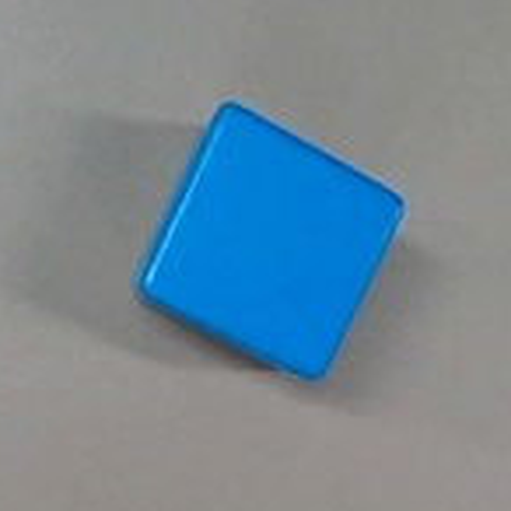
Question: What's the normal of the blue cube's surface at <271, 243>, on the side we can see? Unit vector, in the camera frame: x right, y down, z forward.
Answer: [0.13, -0.05, -0.99]

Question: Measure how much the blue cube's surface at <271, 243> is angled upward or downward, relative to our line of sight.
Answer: Up by 3°.

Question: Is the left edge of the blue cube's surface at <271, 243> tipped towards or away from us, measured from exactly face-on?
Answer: Towards.

